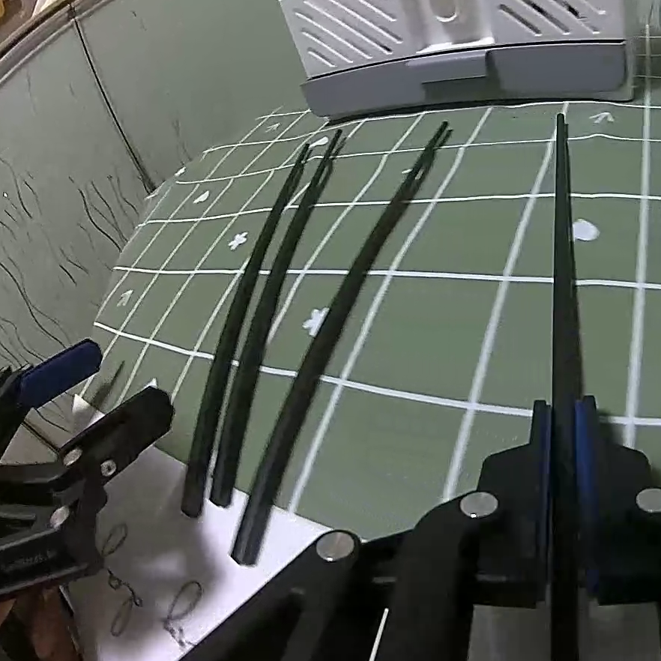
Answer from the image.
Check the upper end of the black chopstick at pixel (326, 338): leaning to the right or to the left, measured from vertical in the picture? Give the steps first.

Ends: upper (448, 125); lower (240, 564)
Result: To the right.

